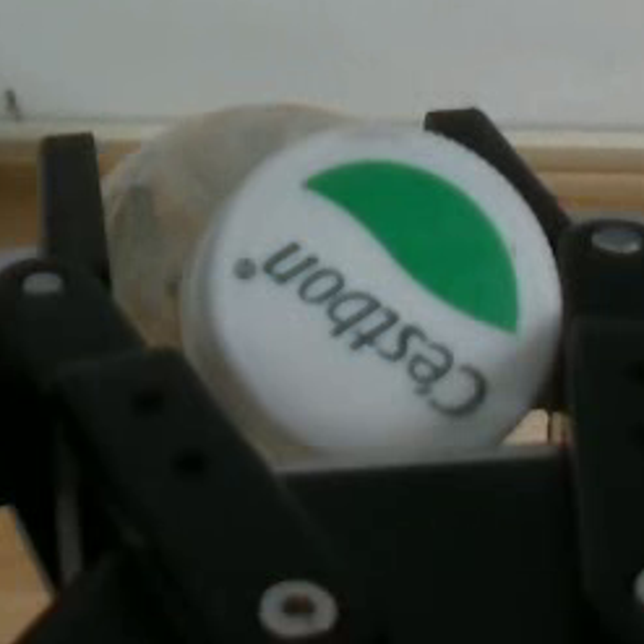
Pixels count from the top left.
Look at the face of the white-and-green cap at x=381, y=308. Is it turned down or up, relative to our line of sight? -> Up
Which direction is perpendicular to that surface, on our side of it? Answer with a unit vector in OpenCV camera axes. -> [-0.01, -0.40, -0.92]
